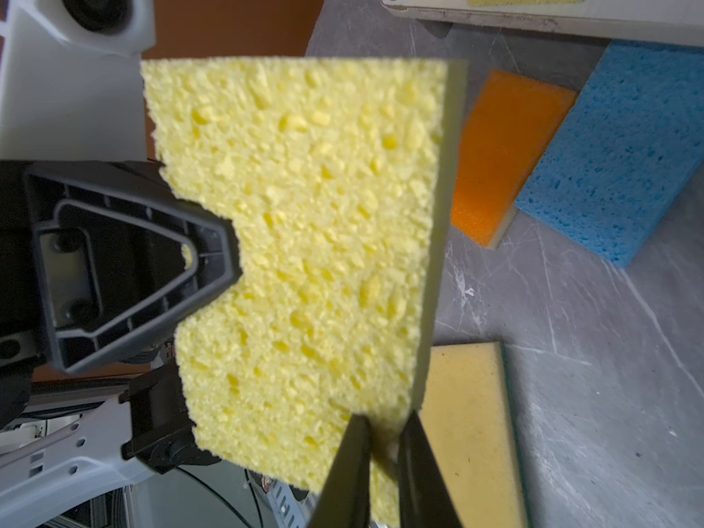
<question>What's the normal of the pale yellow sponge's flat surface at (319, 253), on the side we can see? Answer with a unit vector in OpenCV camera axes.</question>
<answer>x=-0.43, y=0.34, z=-0.84</answer>
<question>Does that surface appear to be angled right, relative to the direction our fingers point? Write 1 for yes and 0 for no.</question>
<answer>0</answer>
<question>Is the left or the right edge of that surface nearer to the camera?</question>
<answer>the right edge</answer>
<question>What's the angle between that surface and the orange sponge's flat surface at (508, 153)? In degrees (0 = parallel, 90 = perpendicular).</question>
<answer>31 deg</answer>
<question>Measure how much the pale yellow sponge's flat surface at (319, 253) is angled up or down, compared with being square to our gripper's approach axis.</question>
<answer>up by 11 deg</answer>
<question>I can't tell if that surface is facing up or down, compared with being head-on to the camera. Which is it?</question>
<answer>down</answer>
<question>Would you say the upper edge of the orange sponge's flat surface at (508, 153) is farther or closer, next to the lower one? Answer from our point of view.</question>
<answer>farther</answer>
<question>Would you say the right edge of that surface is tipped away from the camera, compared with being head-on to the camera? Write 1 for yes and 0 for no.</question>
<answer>0</answer>
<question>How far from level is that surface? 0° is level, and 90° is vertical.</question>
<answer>1 deg</answer>
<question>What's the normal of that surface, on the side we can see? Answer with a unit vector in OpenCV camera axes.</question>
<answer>x=-0.72, y=-0.09, z=-0.69</answer>
